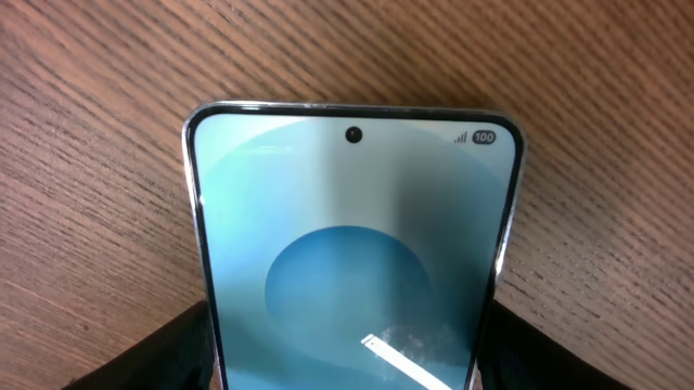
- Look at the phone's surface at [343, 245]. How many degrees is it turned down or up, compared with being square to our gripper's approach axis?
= up by 7°
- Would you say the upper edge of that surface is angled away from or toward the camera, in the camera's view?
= toward
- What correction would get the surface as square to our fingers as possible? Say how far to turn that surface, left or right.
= turn it right by 1°
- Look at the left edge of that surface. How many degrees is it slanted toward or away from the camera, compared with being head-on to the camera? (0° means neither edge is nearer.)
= away by 2°
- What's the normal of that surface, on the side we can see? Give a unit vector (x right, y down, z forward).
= x=-0.02, y=0.32, z=-0.95
